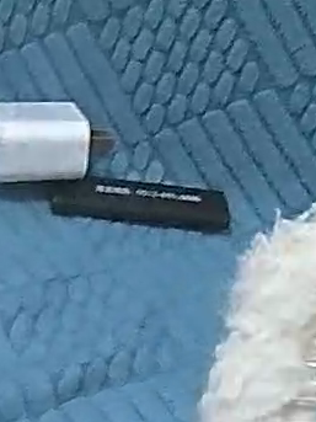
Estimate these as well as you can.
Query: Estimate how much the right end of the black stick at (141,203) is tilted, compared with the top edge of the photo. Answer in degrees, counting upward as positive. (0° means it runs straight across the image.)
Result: -6
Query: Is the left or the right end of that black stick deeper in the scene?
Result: The right end
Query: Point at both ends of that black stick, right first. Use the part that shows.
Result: (232,213) and (50,194)
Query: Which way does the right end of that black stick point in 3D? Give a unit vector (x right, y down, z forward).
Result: x=0.96, y=0.10, z=0.27
